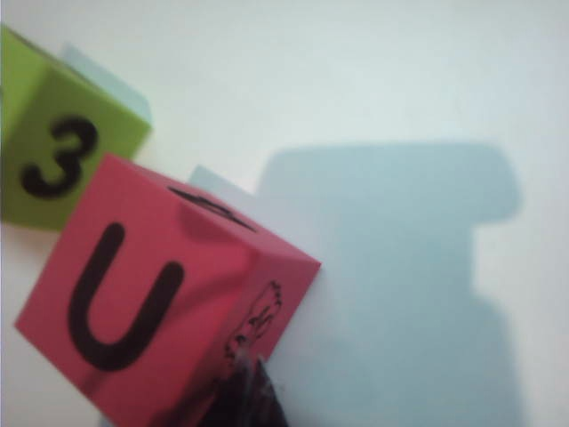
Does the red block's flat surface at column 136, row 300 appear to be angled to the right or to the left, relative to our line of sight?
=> Left
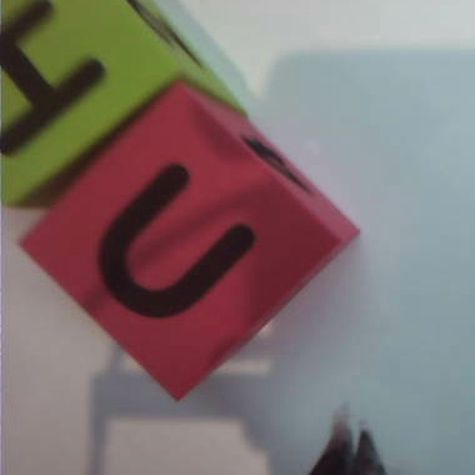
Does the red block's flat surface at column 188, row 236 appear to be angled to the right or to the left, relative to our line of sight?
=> Left
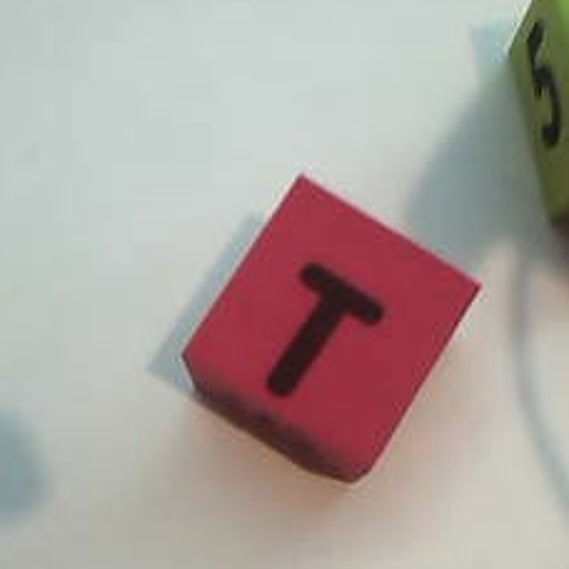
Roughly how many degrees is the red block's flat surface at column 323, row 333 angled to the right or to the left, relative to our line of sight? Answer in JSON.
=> {"direction": "right", "degrees": 3}
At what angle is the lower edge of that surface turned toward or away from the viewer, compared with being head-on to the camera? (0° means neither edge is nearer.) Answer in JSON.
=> {"direction": "toward", "degrees": 13}
